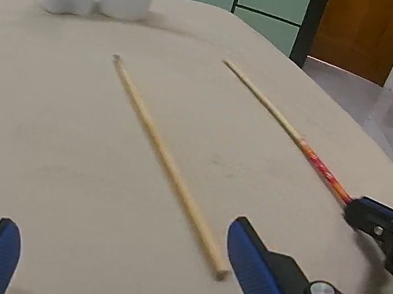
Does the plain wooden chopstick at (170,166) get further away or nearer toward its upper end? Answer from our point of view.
further away
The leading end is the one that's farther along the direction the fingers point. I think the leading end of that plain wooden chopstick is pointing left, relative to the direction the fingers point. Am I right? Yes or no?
yes
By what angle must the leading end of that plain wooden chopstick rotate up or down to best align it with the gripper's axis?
turn it 25° down
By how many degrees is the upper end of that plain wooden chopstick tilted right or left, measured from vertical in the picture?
27° left
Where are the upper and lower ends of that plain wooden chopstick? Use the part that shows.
(113,55) and (225,278)
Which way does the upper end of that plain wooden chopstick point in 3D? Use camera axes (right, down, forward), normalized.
[-0.40, -0.64, 0.65]
